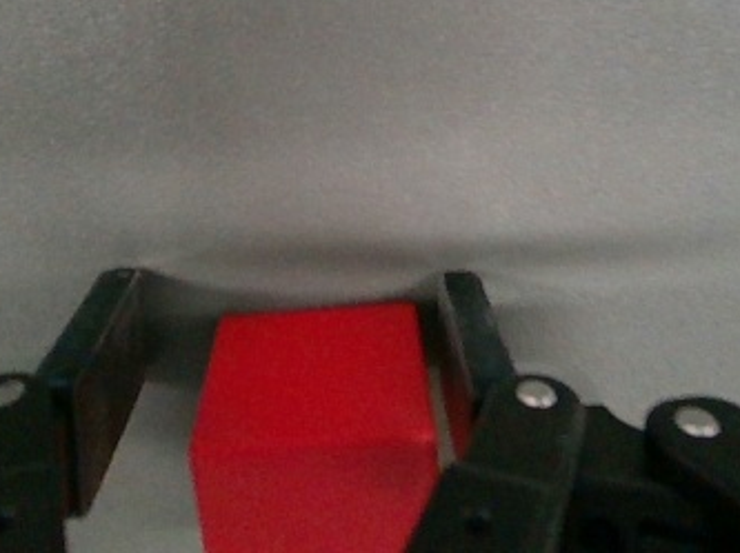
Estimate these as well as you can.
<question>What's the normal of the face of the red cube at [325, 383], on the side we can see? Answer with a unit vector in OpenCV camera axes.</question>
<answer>x=-0.05, y=-0.81, z=-0.58</answer>
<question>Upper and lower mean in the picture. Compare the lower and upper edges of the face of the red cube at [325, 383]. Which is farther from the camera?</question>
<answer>Upper</answer>
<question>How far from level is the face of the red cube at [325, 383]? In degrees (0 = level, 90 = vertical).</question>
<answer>82 deg</answer>
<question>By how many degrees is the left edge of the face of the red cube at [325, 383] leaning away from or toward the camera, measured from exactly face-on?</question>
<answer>6 deg away</answer>
